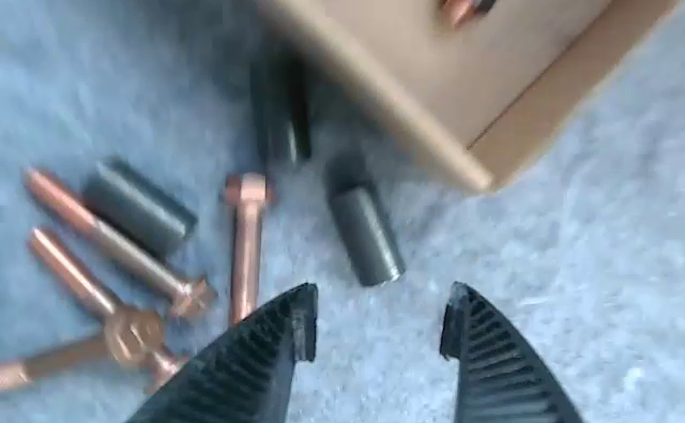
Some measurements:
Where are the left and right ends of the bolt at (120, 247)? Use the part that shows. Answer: (24, 174) and (205, 311)
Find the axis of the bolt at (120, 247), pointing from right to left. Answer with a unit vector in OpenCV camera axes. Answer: [-0.79, -0.61, -0.01]
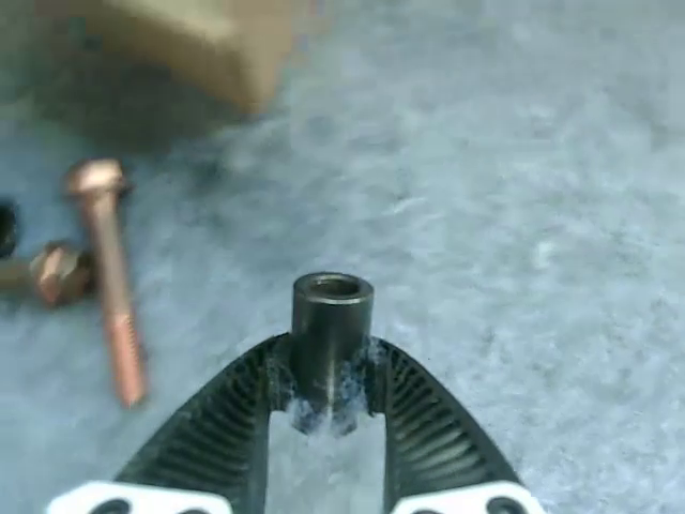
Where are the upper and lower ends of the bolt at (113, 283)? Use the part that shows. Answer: (91, 160) and (134, 405)
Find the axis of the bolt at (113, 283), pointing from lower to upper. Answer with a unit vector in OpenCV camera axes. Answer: [-0.14, -0.99, -0.06]
